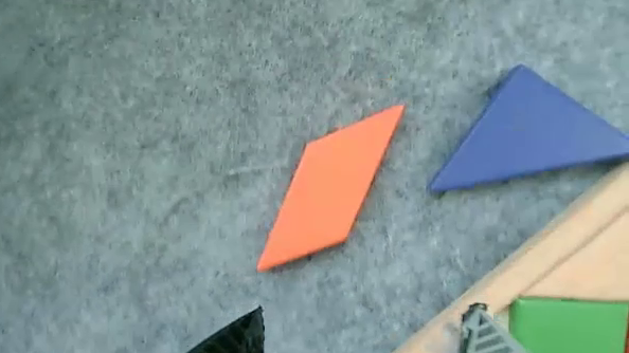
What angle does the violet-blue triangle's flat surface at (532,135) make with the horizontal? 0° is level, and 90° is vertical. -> 1°.
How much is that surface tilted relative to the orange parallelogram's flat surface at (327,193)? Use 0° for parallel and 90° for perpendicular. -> 3°.
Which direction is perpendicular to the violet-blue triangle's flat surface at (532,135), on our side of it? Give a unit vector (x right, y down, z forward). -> [-0.10, 0.02, -0.99]
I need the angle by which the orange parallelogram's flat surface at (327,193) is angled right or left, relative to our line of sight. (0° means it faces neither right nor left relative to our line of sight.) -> 6° left.
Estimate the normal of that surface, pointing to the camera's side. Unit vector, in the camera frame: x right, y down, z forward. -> [-0.14, -0.02, -0.99]
